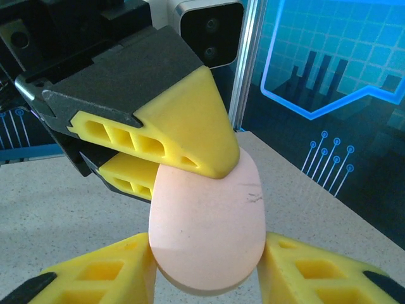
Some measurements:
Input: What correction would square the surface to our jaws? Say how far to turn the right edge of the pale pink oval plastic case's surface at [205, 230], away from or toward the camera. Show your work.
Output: Normal (right, down, forward): (0.03, -0.50, -0.86)
Line between the fingertips: (1.00, -0.01, -0.01)
Result: turn it toward the camera by 3 degrees
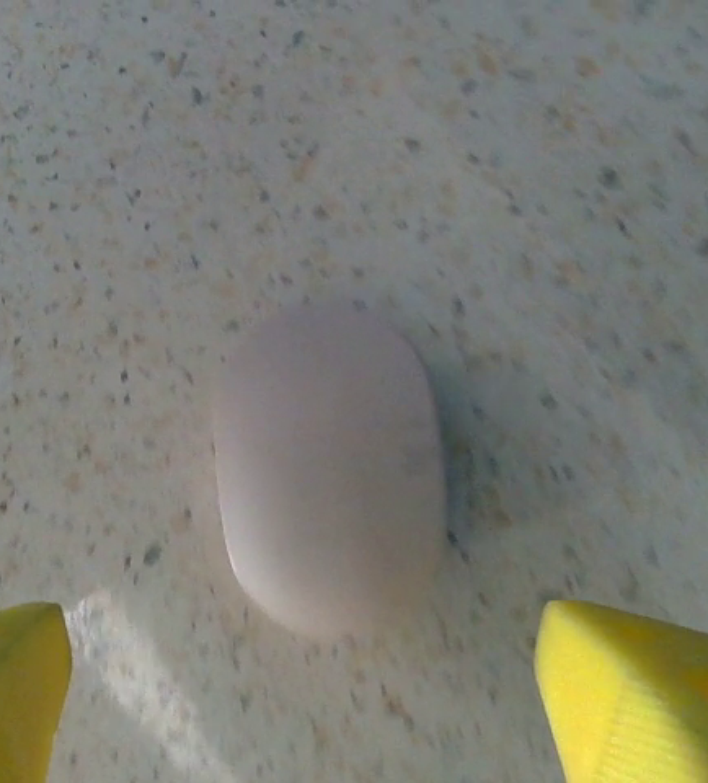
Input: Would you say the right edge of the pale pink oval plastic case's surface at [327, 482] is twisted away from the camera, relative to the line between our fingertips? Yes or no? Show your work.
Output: Normal (right, down, forward): (-0.13, -0.04, -0.99)
Line between the fingertips: (1.00, -0.01, 0.08)
Result: no
